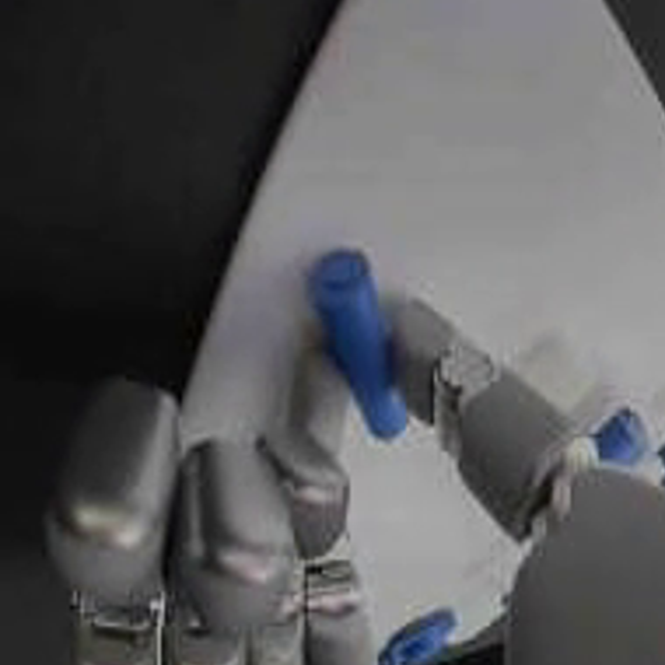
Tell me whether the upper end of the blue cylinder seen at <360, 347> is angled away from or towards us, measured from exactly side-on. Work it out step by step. Ends: upper <328, 255>; lower <392, 438>
Axis, lower to upper (right, down, forward): [-0.33, -0.67, -0.67]
Result: towards us
